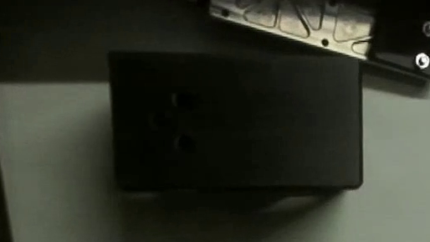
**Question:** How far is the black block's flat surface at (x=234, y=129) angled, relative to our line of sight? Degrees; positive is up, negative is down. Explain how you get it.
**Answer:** Normal (right, down, forward): x=-0.12, y=-0.13, z=-0.99
Result: 7

